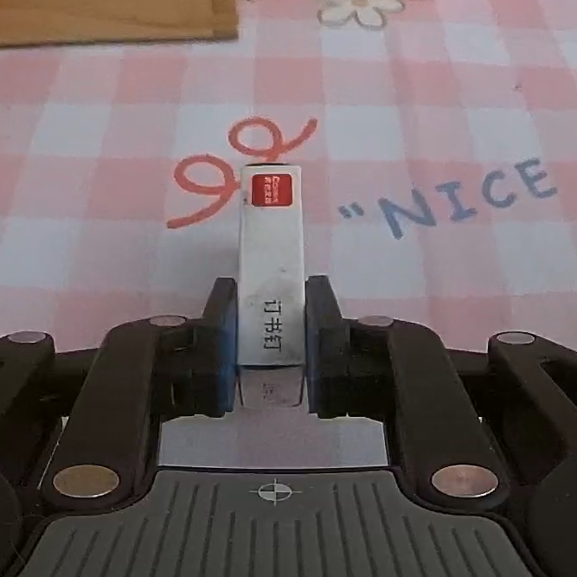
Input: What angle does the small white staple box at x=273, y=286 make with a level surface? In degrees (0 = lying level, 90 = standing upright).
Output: 0 deg
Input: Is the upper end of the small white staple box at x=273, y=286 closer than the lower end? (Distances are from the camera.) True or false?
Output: false
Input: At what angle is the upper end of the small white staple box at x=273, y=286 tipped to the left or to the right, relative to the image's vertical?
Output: to the right by 1 deg
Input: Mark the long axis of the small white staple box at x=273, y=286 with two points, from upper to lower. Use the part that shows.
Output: x=275, y=163 and x=270, y=409
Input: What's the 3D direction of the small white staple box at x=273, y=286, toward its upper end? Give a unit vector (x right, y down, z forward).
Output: x=0.01, y=-0.87, z=0.49
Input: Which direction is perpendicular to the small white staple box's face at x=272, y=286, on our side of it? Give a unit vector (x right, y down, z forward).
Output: x=-0.02, y=-0.50, z=-0.87
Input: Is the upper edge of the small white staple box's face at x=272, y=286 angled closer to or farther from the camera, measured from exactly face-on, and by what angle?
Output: farther from the camera by 30 deg
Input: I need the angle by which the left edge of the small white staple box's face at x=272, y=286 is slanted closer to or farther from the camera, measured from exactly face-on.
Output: farther from the camera by 2 deg
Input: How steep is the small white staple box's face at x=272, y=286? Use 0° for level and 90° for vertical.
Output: 3 deg
